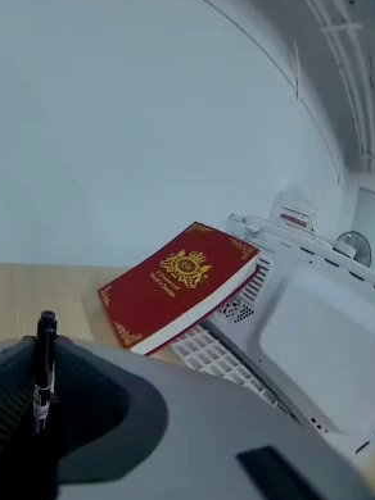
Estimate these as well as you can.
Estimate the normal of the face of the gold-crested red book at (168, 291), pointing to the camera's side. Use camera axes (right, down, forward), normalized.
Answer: x=-0.24, y=-0.72, z=-0.65
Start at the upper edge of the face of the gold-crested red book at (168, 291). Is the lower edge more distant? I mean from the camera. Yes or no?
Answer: No
